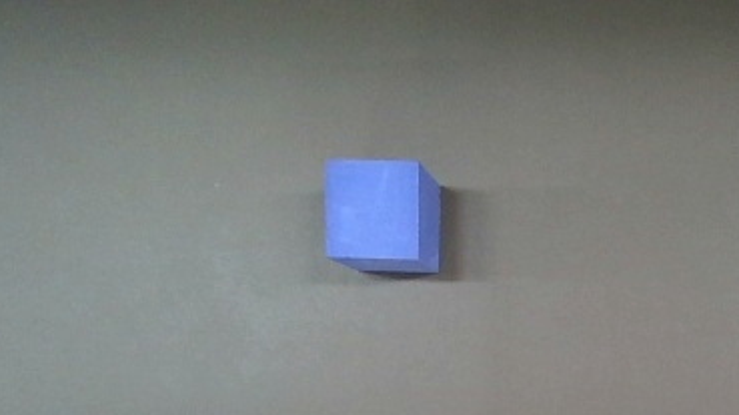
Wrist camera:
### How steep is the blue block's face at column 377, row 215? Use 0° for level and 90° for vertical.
7°

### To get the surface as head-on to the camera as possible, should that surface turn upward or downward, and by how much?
turn it 4° down

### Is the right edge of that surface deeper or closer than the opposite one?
closer

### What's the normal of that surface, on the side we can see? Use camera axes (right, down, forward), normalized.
[-0.33, -0.08, -0.94]

